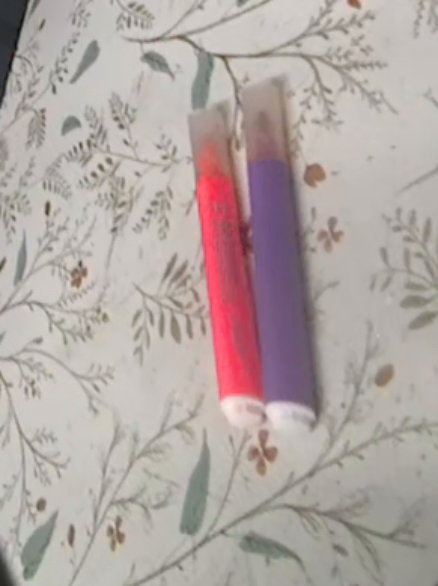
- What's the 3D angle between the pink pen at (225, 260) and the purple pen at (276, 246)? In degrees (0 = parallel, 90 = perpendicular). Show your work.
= Ends: upper (206, 106); lower (245, 428)
Axis, lower to upper (right, down, forward): (-0.06, -0.83, 0.56)
Other ends: upper (260, 79); lower (292, 428)
Other axis, lower to upper: (0.00, -0.87, 0.49)
Result: 6 deg.
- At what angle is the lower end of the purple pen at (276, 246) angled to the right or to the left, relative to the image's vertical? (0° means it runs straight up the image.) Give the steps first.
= Ends: lower (292, 428); upper (260, 79)
Result: 5 deg right.
